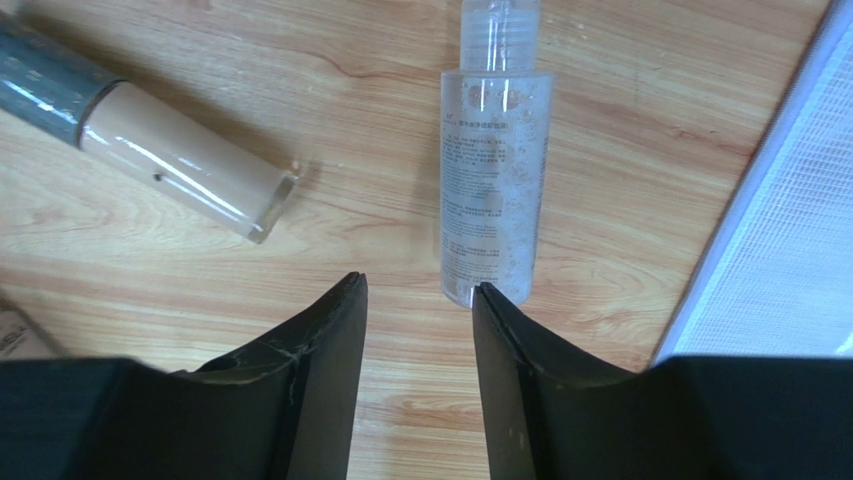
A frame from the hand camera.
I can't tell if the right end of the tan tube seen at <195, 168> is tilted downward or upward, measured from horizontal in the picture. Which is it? Down.
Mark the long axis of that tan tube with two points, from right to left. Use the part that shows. <280, 215> and <91, 110>
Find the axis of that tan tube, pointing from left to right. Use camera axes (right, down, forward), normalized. [0.81, 0.49, 0.33]
